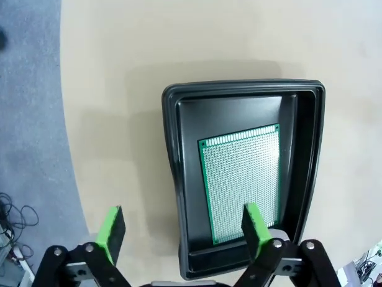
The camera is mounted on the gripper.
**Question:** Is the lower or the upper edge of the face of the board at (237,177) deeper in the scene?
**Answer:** lower

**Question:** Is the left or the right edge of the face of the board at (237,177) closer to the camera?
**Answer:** left

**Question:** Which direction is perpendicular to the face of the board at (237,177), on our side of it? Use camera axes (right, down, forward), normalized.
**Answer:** (0.21, 0.28, -0.94)

